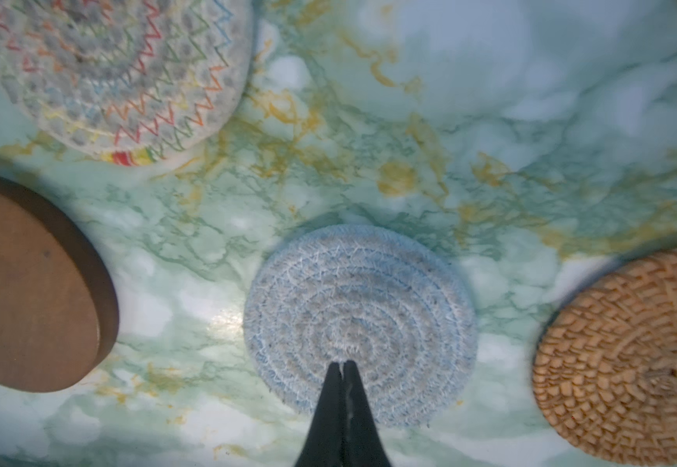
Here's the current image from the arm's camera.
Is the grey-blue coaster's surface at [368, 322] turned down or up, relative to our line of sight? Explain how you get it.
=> Normal (right, down, forward): (-0.05, 0.29, -0.96)
Result: Down
